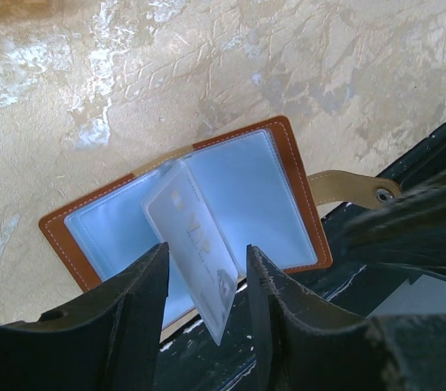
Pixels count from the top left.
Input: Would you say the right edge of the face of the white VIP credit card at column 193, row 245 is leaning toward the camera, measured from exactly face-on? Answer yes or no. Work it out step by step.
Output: Normal (right, down, forward): (0.88, -0.24, -0.40)
Result: no
